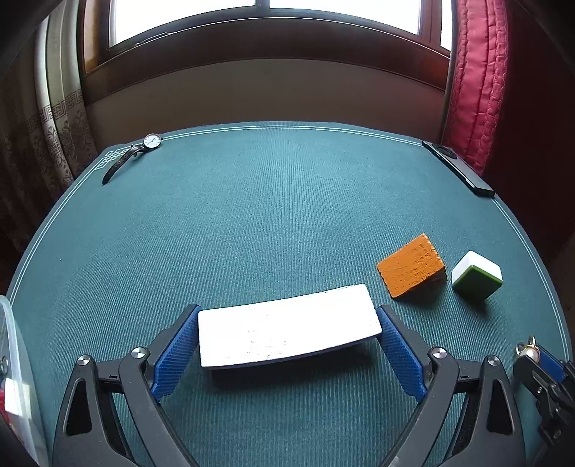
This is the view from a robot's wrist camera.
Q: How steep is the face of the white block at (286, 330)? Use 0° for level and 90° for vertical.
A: 3 deg
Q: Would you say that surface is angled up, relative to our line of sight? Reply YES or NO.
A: YES
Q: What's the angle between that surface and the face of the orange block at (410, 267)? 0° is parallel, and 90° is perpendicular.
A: 41 deg
